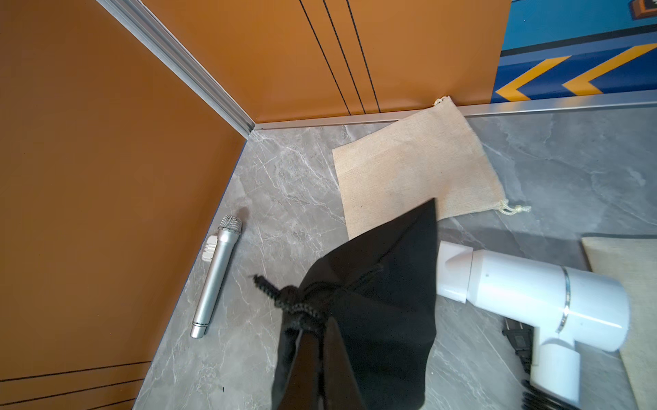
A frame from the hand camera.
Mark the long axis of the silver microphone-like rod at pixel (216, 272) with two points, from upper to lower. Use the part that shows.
(233, 216) and (196, 338)

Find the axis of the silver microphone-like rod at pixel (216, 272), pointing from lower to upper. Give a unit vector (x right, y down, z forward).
[0.20, -0.95, 0.24]

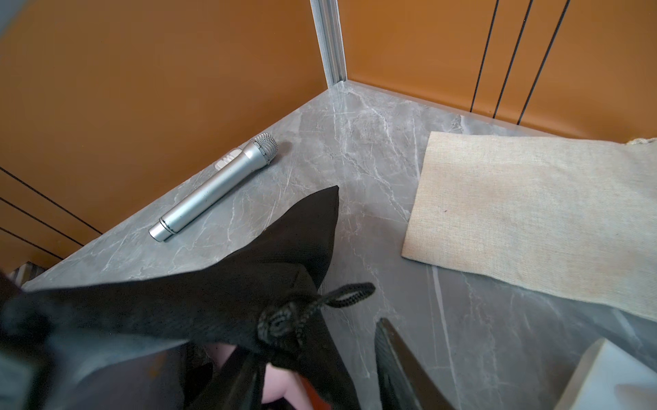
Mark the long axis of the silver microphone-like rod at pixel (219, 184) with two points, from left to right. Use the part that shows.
(153, 237) and (274, 139)

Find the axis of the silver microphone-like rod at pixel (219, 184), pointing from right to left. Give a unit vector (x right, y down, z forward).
[-0.71, 0.65, -0.26]

